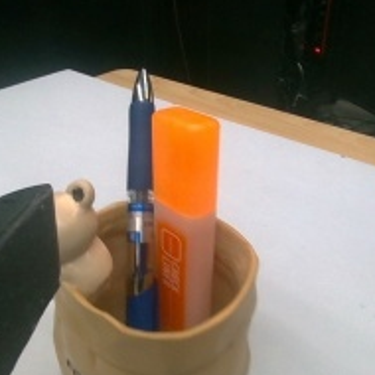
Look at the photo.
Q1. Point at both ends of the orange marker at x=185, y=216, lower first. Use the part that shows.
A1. x=183, y=330 and x=187, y=107

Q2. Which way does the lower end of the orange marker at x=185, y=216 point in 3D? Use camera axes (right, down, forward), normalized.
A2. x=-0.02, y=0.91, z=0.41

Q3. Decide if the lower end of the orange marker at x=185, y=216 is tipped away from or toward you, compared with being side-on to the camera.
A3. Away

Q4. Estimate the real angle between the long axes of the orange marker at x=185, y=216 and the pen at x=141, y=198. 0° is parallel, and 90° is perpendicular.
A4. 29 degrees

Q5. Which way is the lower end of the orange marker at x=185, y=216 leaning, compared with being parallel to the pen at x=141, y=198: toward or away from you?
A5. Away

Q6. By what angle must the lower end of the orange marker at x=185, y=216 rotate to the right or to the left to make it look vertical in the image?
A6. Turn it 1 degree right

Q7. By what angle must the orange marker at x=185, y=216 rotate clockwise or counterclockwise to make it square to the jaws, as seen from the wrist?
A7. 0 degrees

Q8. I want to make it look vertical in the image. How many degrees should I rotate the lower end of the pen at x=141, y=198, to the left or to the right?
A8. Turn it 1 degree left

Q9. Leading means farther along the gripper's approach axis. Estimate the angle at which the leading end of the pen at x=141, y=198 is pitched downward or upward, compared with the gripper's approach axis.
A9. 66 degrees up

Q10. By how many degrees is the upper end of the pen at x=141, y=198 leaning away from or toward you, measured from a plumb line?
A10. 37 degrees away

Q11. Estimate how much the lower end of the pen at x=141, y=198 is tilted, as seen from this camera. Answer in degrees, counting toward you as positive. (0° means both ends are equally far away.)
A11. 4

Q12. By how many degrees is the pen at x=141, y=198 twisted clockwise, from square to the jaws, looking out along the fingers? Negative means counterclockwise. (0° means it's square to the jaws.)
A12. -1

